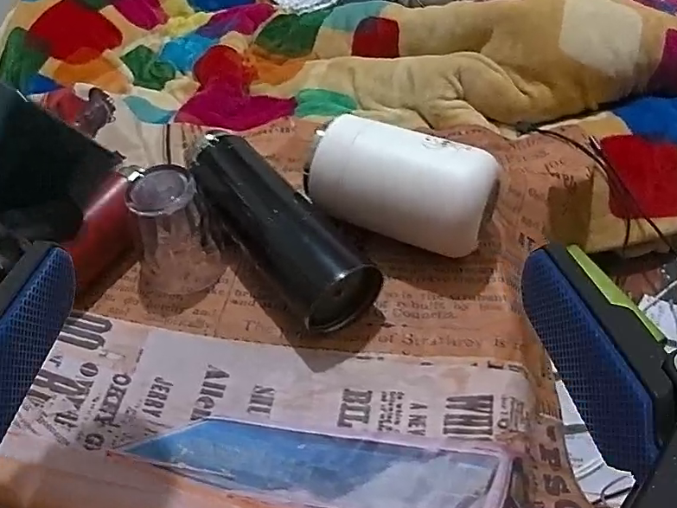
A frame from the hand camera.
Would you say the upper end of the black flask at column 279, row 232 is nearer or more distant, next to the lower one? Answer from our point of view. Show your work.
Ends: upper column 202, row 141; lower column 357, row 319
Axis, lower to upper (right, down, forward): (-0.59, -0.61, 0.53)
Result: more distant
